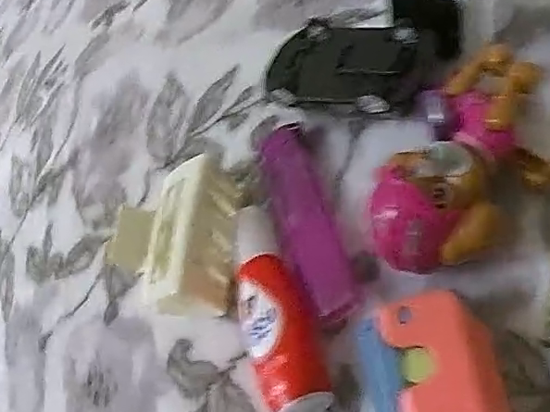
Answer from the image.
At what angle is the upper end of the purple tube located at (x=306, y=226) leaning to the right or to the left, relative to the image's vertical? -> 20° to the left.
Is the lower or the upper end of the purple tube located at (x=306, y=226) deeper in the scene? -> The upper end.
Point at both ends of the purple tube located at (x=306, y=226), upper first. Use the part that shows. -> (x=276, y=128) and (x=345, y=321)
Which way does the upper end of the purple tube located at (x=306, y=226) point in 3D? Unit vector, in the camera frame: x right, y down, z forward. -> (-0.29, -0.76, 0.58)
